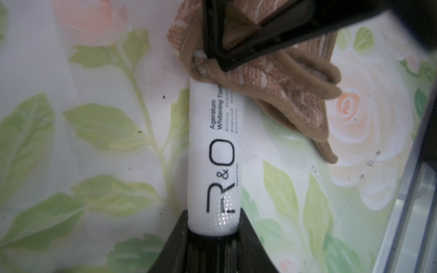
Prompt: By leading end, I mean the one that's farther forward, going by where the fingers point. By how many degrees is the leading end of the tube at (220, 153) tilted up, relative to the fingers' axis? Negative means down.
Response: 48

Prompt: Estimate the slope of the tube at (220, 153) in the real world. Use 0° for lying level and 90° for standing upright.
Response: 5 degrees.

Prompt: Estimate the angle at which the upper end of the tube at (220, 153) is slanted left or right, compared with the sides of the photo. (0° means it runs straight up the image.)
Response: Right by 2 degrees.

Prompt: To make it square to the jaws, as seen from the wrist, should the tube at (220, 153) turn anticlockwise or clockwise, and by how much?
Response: Turn it anticlockwise by 4 degrees.

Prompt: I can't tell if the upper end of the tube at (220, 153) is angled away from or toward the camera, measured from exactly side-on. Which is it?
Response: Away.

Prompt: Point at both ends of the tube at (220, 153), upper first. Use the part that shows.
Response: (222, 79) and (217, 236)

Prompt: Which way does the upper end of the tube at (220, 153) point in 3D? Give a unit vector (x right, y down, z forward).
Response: [0.04, -0.97, 0.25]

